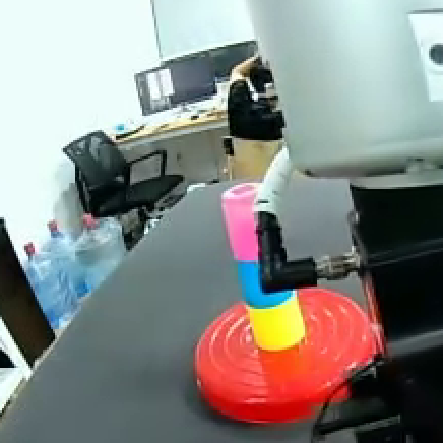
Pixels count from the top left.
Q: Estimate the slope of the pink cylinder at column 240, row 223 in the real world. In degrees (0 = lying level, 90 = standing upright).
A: 86 deg.
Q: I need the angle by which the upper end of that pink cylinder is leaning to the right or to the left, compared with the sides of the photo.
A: Left by 8 deg.
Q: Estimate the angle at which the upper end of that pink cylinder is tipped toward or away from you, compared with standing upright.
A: Away by 2 deg.
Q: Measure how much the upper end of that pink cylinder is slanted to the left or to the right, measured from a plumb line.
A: Right by 3 deg.
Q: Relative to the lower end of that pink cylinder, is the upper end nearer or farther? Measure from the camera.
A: Nearer.
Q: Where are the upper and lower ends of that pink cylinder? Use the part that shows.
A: column 235, row 184 and column 246, row 262
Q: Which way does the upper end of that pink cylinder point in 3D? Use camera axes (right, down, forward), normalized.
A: x=-0.17, y=-0.94, z=-0.30
